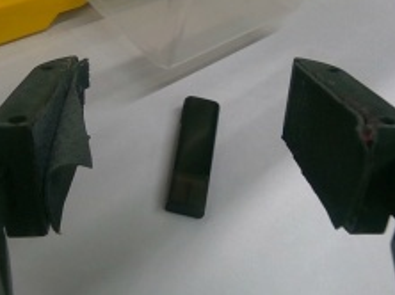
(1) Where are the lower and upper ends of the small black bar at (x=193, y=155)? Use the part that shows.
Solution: (x=184, y=214) and (x=201, y=98)
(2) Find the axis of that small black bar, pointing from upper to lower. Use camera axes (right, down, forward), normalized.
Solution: (-0.11, 0.79, -0.60)
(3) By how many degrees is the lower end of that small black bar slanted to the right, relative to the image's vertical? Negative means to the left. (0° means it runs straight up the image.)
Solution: -8
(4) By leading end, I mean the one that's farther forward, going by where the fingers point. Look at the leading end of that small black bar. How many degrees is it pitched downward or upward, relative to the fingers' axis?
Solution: upward by 31°
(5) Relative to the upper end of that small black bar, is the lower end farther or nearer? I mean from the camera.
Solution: nearer
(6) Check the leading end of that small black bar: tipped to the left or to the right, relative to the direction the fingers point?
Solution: to the right
